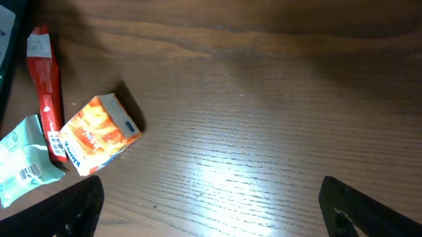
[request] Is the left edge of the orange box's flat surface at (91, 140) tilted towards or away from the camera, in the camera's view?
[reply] Away from the camera.
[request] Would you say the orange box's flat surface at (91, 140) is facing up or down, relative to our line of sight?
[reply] Down.
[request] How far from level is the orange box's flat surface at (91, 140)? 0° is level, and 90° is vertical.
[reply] 2 degrees.
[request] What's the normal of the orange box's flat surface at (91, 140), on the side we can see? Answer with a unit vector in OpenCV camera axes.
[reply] x=-0.31, y=0.16, z=-0.94
